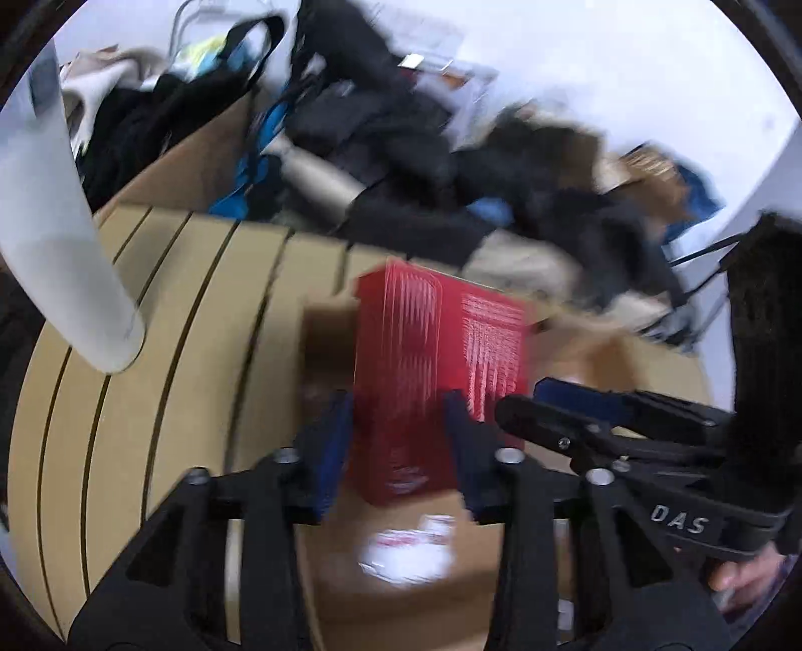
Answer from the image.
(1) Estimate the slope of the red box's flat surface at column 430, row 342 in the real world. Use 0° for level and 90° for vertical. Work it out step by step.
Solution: Normal (right, down, forward): (0.53, -0.19, -0.83)
Up: (0.30, -0.50, -0.81)
Result: 22 deg
